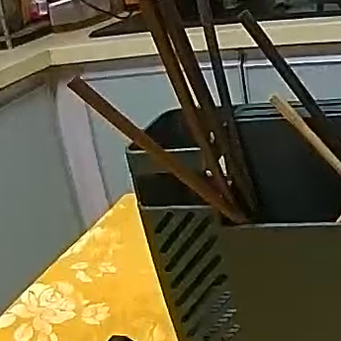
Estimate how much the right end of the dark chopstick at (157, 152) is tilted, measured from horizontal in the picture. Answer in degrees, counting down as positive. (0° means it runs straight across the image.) 40
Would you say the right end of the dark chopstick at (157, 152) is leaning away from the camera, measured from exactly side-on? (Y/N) Y
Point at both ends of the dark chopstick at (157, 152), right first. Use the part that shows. (245, 224) and (71, 78)
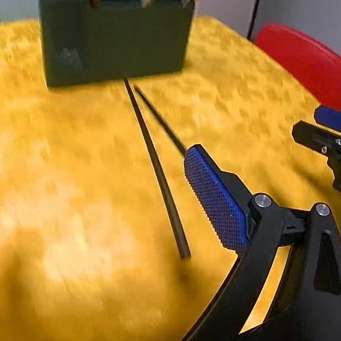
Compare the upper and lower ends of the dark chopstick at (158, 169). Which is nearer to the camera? the lower end
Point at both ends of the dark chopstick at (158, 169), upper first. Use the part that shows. (125, 79) and (186, 258)
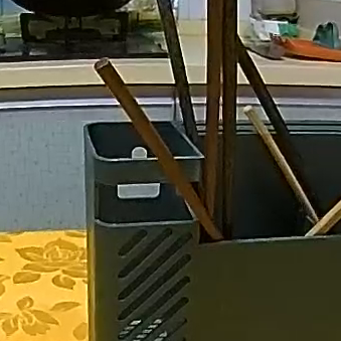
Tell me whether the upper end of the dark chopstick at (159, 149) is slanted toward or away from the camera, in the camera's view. toward the camera
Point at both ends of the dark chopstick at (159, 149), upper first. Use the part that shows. (98, 61) and (217, 239)
